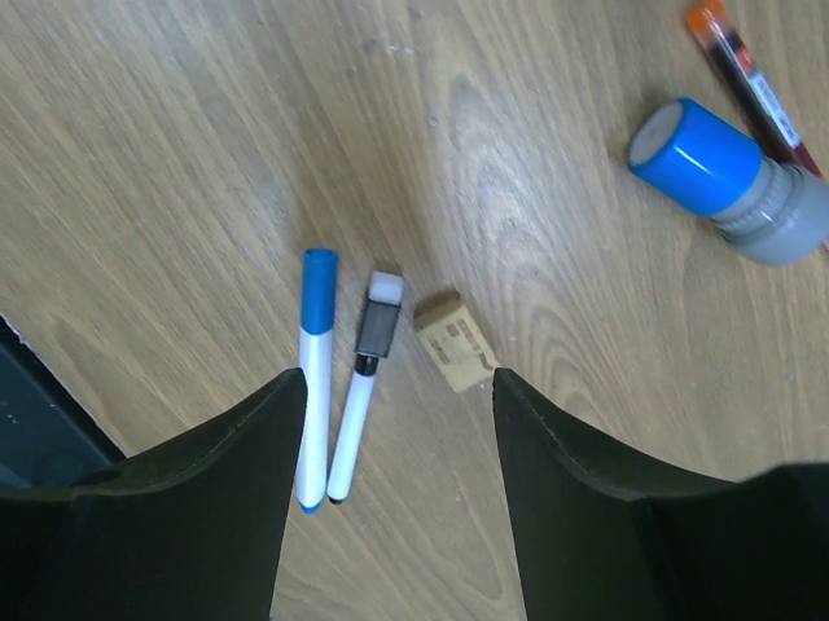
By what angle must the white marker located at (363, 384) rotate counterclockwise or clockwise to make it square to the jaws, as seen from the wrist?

turn it 16° counterclockwise

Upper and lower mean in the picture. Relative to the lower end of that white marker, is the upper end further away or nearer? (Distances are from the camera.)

nearer

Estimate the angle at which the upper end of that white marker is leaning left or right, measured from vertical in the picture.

14° right

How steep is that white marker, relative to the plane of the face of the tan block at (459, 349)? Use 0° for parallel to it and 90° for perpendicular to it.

6°

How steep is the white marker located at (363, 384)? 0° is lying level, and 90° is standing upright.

4°

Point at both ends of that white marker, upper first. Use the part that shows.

(391, 274) and (334, 502)

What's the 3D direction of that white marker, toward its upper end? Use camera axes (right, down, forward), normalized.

[0.24, -0.86, -0.46]

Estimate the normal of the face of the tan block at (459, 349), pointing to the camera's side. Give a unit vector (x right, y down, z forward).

[0.12, 0.40, -0.91]

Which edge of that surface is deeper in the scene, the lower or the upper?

lower

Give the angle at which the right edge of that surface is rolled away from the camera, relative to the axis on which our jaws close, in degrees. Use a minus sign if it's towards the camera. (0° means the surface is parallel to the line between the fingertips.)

7

